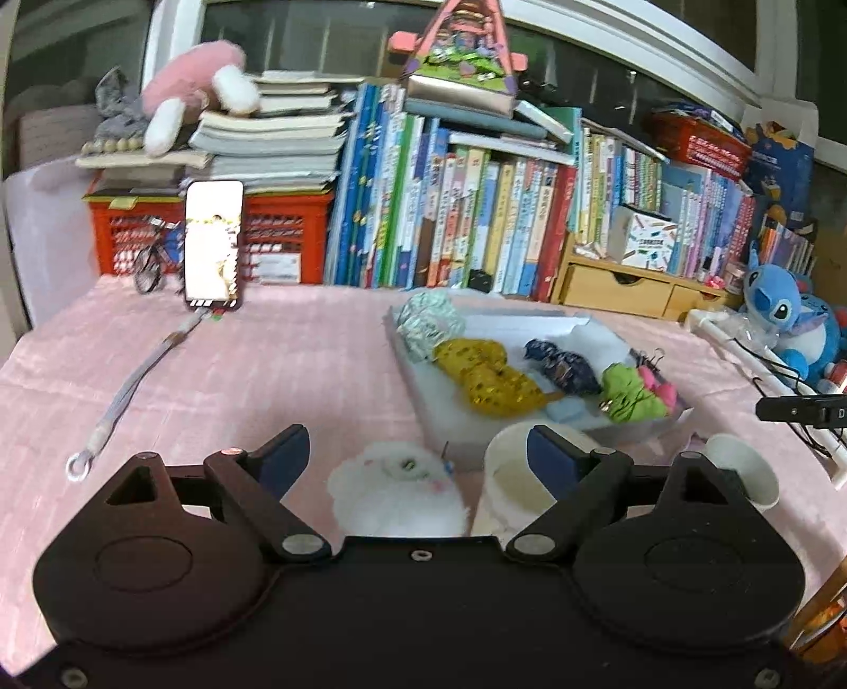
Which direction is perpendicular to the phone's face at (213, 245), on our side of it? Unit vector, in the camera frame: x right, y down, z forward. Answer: x=0.24, y=0.31, z=-0.92
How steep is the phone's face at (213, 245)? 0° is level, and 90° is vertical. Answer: 76 degrees
